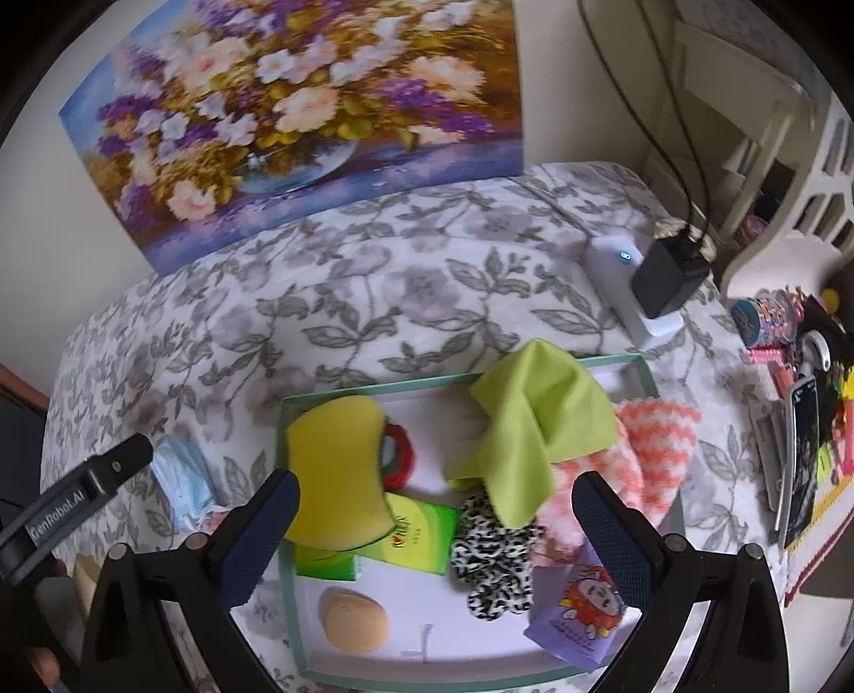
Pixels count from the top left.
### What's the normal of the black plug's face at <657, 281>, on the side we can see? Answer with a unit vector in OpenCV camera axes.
(-0.94, 0.33, -0.02)

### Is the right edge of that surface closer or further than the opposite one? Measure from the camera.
Closer

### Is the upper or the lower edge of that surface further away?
The lower edge

